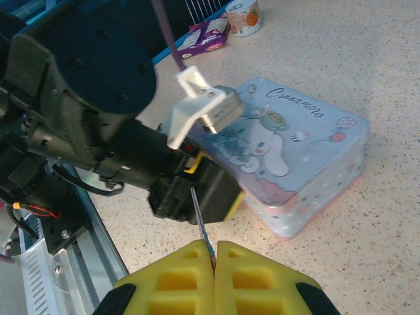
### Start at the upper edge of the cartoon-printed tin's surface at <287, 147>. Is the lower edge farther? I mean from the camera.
Nope

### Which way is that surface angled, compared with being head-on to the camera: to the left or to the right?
To the left

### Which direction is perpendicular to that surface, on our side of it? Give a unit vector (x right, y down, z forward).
[-0.35, -0.62, -0.70]

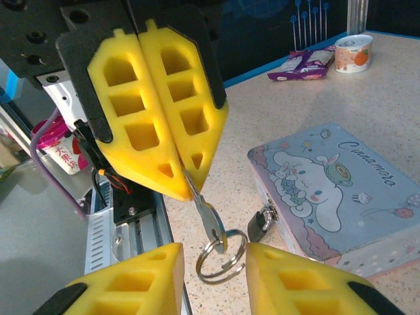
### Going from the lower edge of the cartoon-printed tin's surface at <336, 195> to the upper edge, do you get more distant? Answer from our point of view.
Yep

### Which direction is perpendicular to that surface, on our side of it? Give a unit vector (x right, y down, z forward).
[-0.27, -0.76, -0.59]

